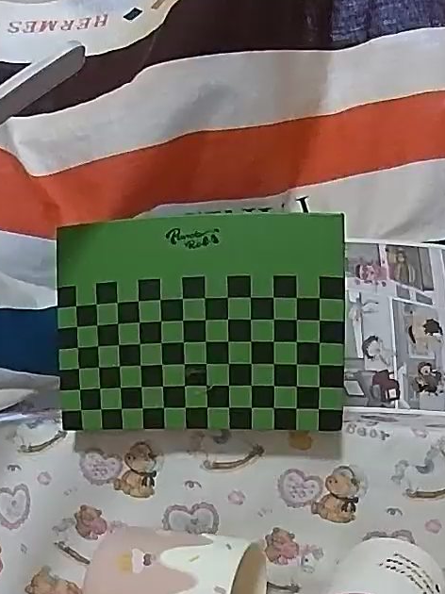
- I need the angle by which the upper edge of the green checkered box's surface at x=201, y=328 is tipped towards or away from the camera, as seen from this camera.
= 0°.
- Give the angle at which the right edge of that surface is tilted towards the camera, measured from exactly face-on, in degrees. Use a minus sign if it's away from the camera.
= 8
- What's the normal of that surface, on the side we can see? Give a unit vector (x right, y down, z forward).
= [-0.11, -0.06, -0.99]
